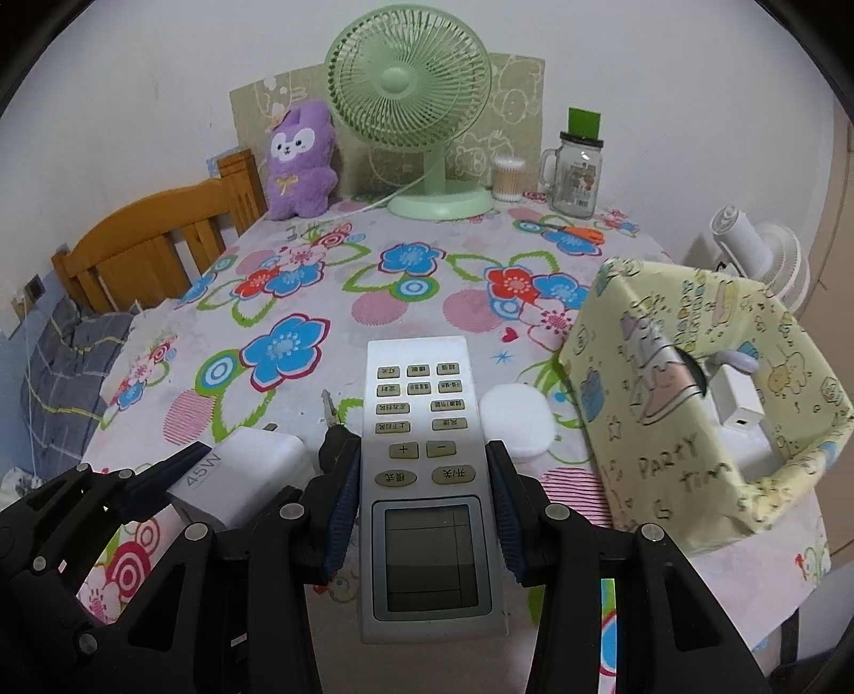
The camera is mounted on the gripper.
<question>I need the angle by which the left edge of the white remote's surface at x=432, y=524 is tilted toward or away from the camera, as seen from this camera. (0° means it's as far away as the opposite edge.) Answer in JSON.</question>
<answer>{"direction": "away", "degrees": 4}</answer>
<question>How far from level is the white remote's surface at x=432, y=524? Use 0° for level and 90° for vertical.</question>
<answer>4°</answer>
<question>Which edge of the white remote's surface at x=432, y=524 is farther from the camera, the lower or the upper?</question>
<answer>Upper</answer>
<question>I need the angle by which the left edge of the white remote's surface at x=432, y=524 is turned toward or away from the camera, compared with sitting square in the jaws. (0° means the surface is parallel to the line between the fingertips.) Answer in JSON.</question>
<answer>{"direction": "away", "degrees": 6}</answer>
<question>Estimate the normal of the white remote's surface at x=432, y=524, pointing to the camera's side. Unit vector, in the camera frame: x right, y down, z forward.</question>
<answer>[-0.09, -0.69, -0.72]</answer>
